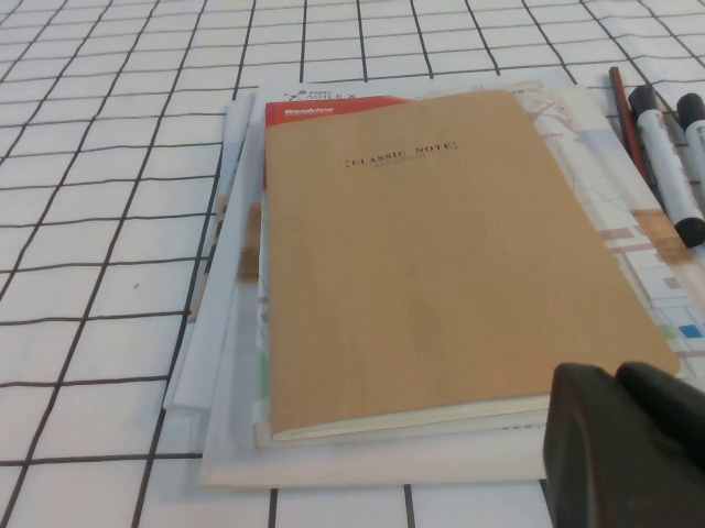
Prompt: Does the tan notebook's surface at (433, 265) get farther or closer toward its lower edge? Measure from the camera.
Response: closer

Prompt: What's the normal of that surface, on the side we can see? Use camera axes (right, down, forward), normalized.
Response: [-0.09, -0.73, -0.67]

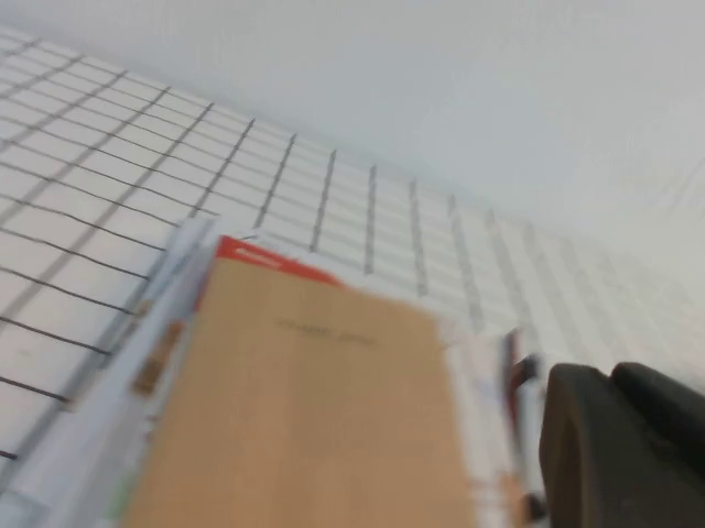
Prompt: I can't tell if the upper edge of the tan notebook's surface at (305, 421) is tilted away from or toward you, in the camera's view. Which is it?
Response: away

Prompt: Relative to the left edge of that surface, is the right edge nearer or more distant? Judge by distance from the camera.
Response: more distant

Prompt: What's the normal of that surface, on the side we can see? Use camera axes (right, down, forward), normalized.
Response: [0.34, -0.82, -0.46]

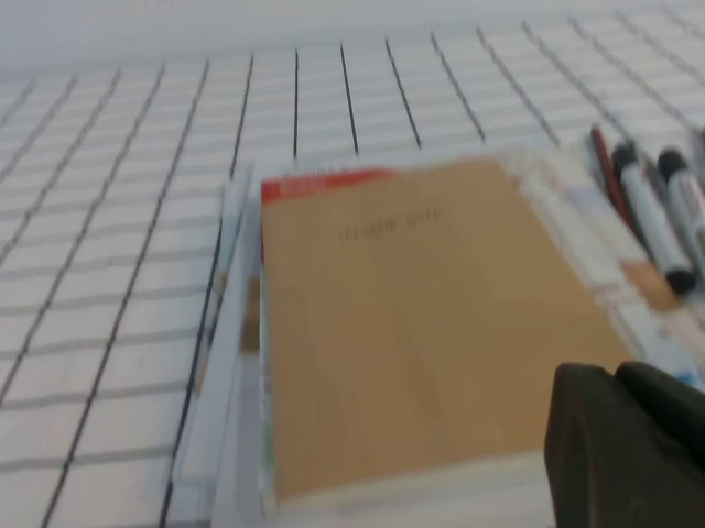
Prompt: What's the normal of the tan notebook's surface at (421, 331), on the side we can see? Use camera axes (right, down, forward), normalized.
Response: [-0.14, -0.79, -0.60]

